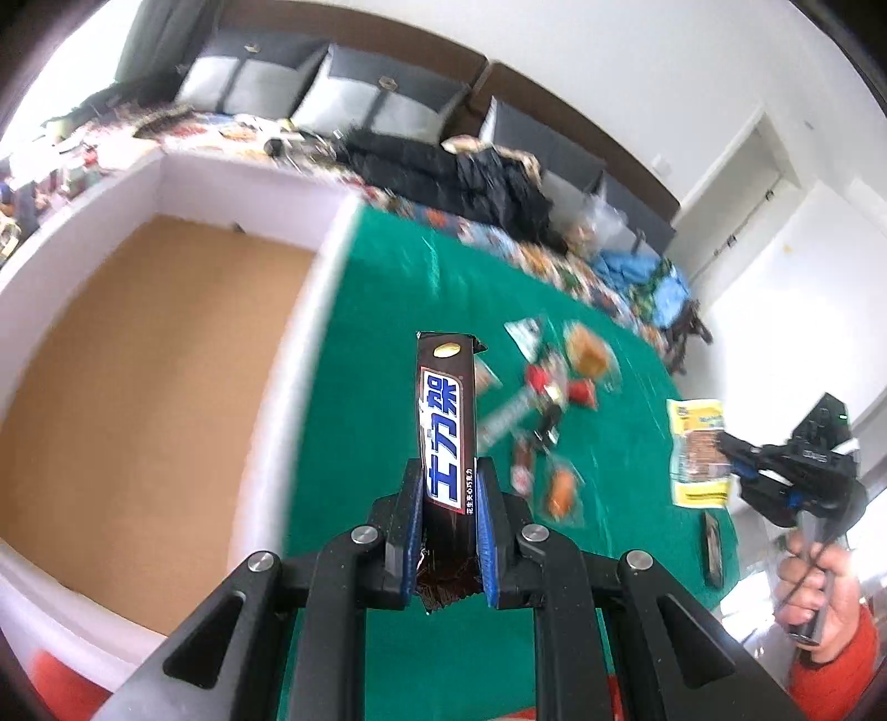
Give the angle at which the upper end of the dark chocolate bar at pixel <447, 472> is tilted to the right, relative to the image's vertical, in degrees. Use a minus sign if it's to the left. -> -1
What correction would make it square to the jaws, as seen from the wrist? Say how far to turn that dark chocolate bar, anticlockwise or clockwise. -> turn it 1 degree clockwise
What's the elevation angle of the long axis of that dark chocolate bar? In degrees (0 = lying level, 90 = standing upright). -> 22 degrees
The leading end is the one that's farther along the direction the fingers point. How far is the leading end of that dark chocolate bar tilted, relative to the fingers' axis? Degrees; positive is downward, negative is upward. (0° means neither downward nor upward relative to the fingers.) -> -59
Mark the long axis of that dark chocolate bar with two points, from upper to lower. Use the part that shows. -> <446, 333> and <449, 611>
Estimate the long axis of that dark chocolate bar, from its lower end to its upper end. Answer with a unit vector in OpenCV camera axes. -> x=-0.01, y=-0.95, z=0.32
